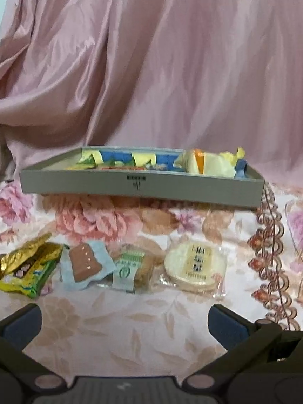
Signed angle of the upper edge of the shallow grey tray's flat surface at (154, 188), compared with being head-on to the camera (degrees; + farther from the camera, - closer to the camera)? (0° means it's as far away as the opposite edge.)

-24

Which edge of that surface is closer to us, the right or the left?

right

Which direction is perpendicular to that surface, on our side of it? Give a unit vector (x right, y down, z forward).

(-0.14, 0.44, -0.89)

